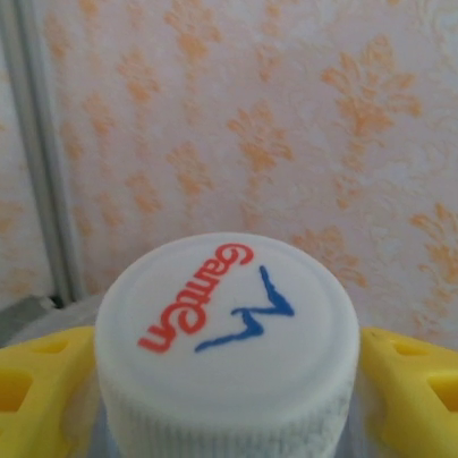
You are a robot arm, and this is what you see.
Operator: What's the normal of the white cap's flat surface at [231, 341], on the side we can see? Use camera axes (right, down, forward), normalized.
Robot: (-0.02, -0.77, -0.63)
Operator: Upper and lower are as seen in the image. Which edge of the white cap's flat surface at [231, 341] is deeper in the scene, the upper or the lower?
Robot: upper
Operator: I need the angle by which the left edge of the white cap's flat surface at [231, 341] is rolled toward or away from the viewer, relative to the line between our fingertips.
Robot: 1 deg away
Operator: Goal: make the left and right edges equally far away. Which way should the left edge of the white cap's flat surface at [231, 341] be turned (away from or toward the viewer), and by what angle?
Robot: turn it 1 deg toward the viewer
